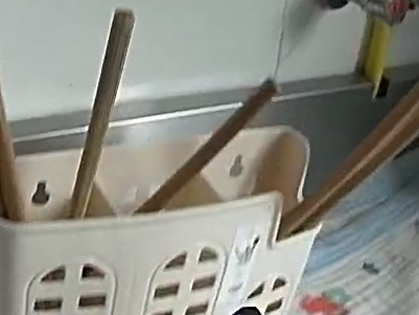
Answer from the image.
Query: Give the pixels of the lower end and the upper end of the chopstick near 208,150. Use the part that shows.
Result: 140,217 and 274,82
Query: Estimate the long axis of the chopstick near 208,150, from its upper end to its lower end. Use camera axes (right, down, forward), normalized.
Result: x=-0.65, y=0.64, z=0.41
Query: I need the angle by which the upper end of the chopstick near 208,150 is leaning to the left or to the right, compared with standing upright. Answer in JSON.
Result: {"direction": "right", "degrees": 32}
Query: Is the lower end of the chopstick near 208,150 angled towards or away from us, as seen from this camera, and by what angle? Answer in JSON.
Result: {"direction": "away", "degrees": 24}
